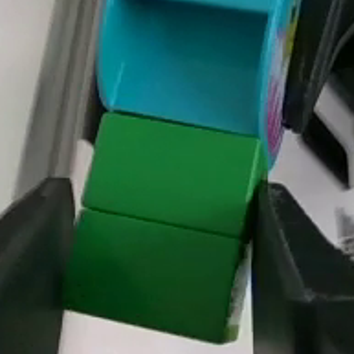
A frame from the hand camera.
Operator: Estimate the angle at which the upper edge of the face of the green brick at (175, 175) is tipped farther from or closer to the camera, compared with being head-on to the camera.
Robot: 6° farther from the camera.
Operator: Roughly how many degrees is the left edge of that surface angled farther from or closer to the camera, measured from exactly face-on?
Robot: 6° farther from the camera.
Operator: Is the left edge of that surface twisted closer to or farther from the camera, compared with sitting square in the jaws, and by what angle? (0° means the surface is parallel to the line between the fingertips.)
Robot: 6° farther from the camera.
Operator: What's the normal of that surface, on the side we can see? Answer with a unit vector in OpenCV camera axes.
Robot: x=-0.11, y=-0.11, z=-0.99
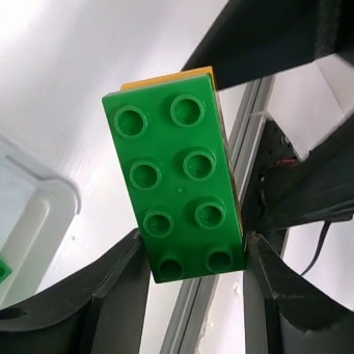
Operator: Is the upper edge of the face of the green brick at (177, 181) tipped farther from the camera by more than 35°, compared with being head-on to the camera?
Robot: No.
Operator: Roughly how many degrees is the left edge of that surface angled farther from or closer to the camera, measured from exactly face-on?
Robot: 3° farther from the camera.
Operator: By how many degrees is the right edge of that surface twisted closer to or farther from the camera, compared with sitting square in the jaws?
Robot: 2° farther from the camera.
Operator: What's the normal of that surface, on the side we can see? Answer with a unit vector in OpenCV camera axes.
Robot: x=-0.05, y=0.29, z=-0.96
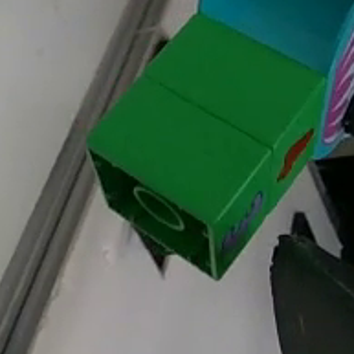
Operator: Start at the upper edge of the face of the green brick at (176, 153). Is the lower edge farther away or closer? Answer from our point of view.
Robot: Closer.
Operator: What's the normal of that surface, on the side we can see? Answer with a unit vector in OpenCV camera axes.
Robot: x=-0.08, y=-0.35, z=-0.93
